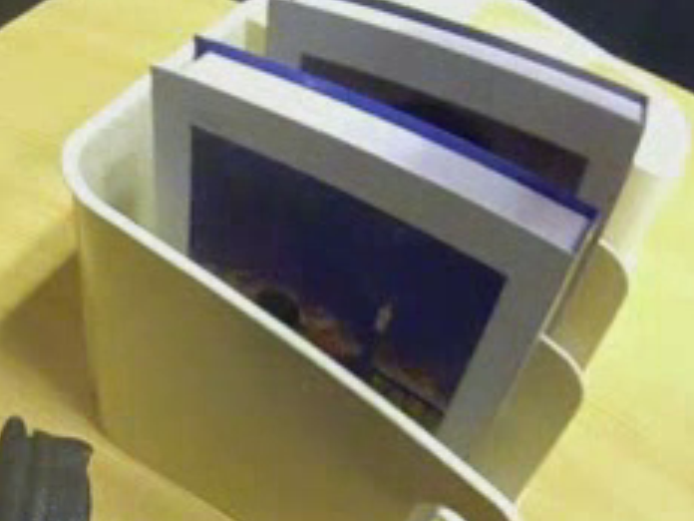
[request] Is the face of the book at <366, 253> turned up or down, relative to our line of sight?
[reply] Down
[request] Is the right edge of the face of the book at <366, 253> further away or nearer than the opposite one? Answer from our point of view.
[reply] Nearer
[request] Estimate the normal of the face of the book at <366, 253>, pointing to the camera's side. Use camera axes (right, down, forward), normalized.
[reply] (-0.48, 0.51, -0.71)
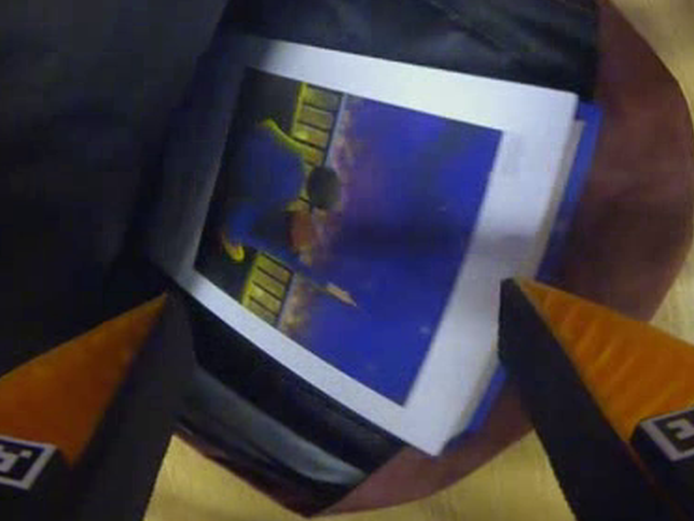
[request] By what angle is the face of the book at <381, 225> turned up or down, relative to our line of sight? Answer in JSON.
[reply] {"direction": "down", "degrees": 3}
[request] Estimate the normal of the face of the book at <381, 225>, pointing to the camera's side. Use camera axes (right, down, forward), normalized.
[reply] (-0.61, 0.09, -0.79)
